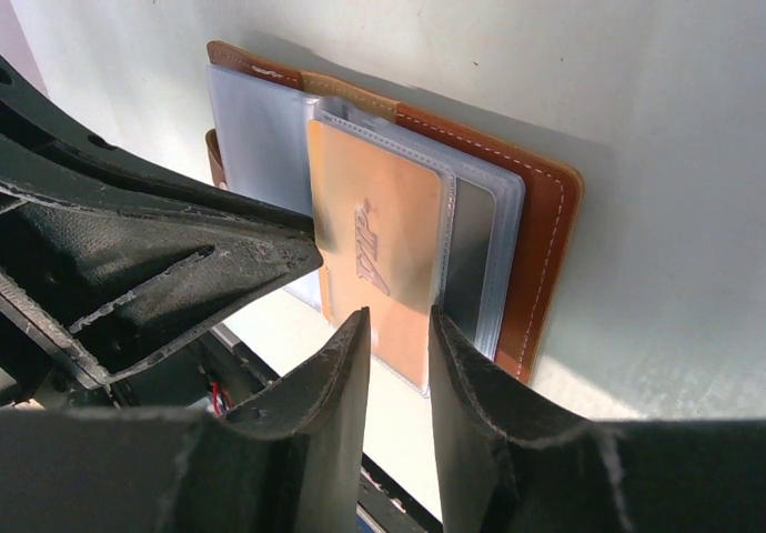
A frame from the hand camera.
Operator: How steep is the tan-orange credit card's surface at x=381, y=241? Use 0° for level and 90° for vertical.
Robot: 2 degrees
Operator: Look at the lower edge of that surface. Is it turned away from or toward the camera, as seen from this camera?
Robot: Away
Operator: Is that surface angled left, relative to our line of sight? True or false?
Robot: True
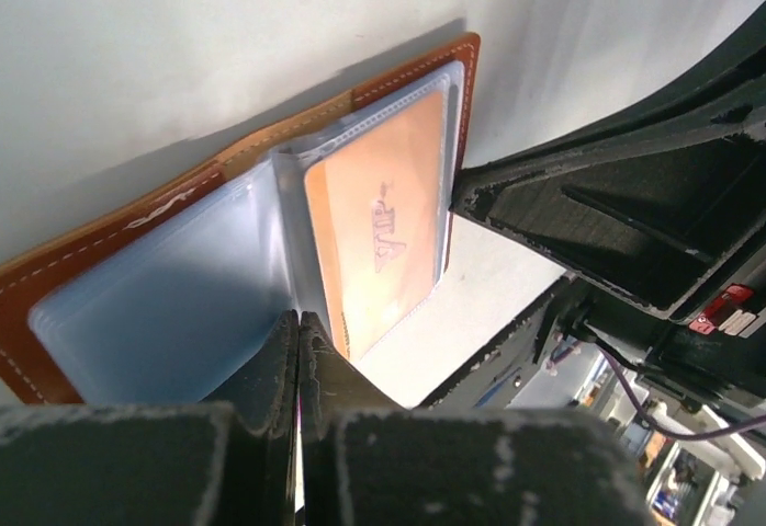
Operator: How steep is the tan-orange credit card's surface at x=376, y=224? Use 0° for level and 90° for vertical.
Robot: 2 degrees
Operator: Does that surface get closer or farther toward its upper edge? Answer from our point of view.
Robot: Closer
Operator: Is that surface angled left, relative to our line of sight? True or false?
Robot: False
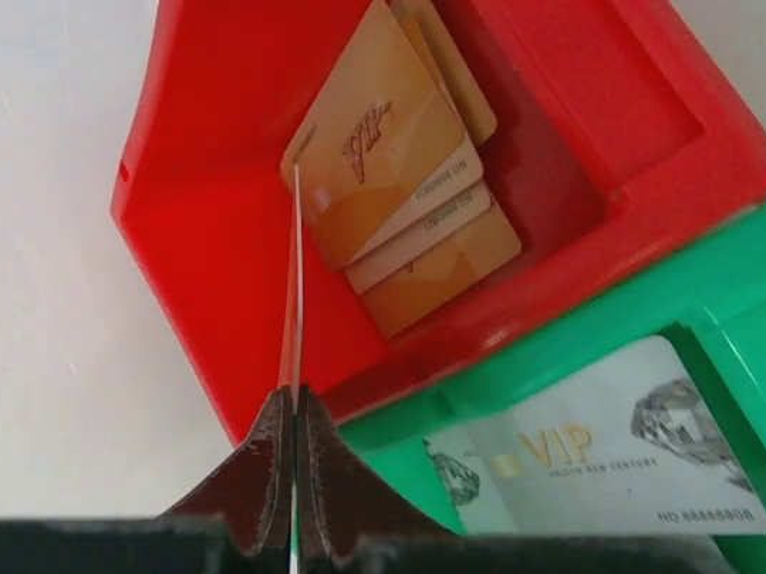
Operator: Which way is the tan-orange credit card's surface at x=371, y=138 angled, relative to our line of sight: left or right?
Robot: Left
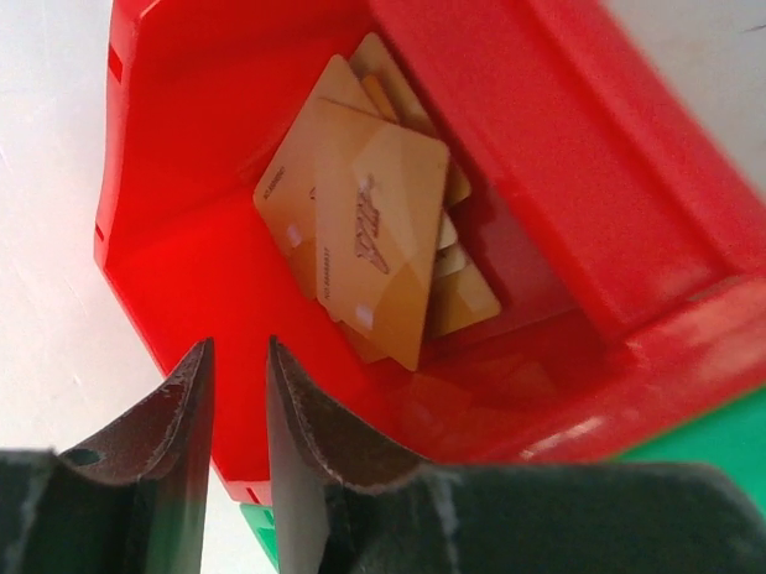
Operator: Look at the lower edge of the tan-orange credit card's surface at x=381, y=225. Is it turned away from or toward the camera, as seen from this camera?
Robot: Away
